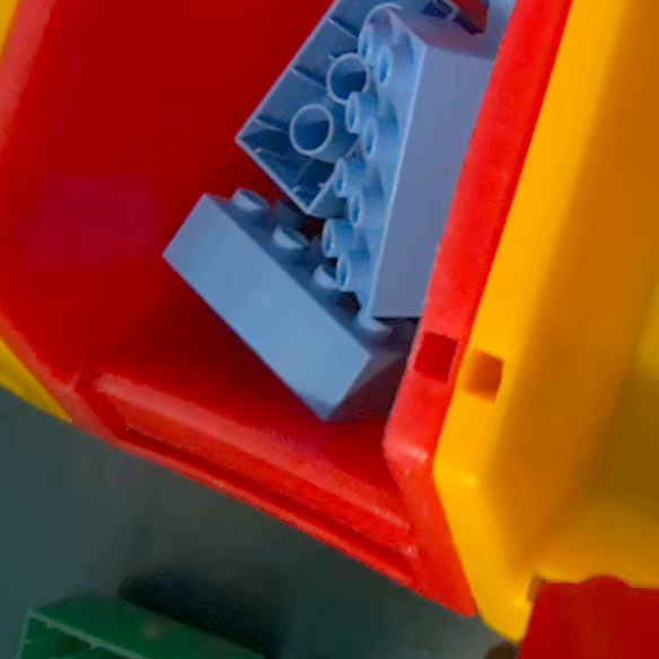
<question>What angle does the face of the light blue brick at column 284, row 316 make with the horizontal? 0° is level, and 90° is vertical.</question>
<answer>1 deg</answer>
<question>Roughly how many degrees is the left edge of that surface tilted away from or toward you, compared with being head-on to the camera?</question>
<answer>38 deg away from me</answer>
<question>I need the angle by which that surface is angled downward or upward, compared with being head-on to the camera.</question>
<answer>1 deg upward</answer>
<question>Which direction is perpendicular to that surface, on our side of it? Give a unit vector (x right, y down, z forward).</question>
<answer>(-0.58, 0.00, -0.82)</answer>
